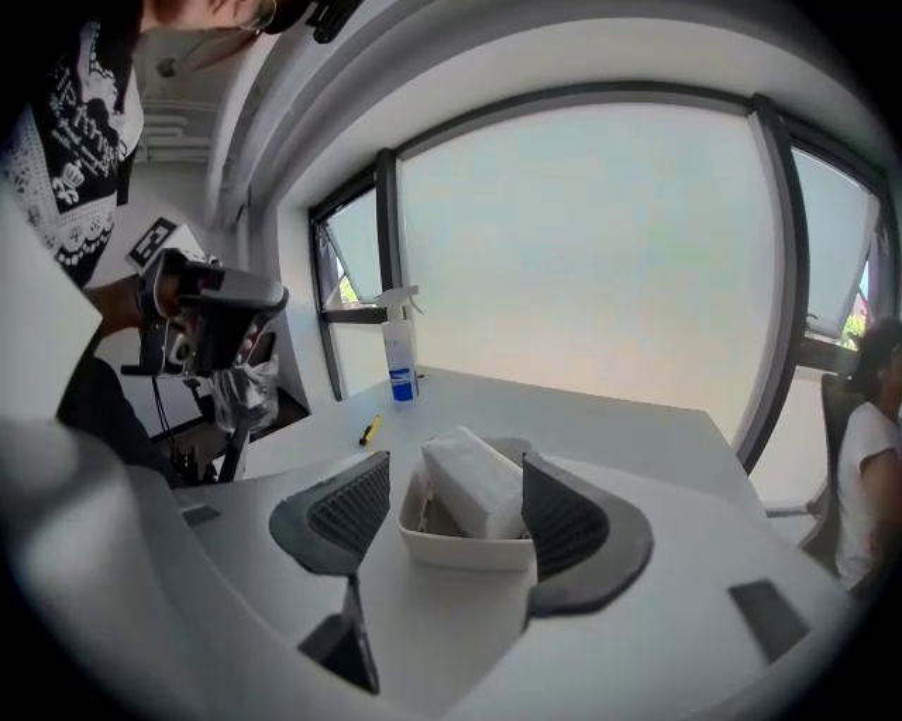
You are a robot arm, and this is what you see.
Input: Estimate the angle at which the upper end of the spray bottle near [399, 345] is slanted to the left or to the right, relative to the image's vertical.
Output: 6 degrees left
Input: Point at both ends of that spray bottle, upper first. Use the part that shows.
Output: [393, 287] and [405, 402]
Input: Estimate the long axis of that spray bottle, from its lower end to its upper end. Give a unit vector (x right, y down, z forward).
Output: x=-0.06, y=-0.97, z=-0.22
